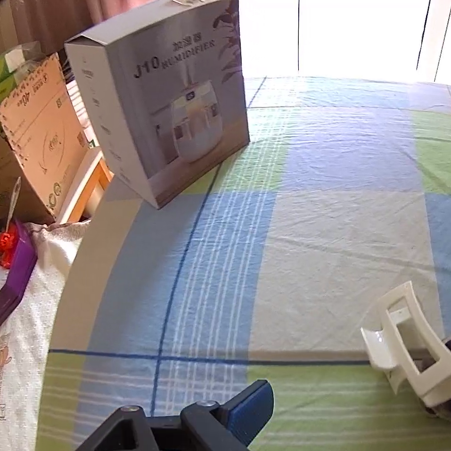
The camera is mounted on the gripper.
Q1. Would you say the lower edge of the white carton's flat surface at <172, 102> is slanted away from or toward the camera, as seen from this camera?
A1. away

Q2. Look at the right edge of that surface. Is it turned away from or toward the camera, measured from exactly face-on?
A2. away

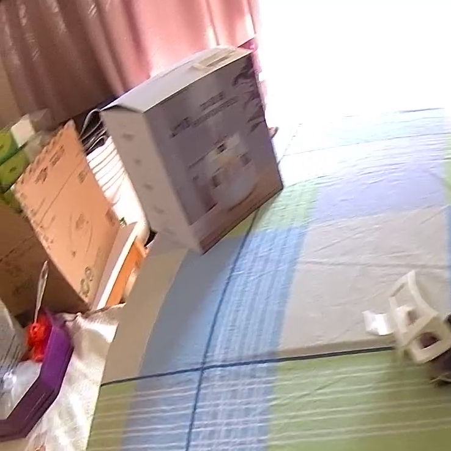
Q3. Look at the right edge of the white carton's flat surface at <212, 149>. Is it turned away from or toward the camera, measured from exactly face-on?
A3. away

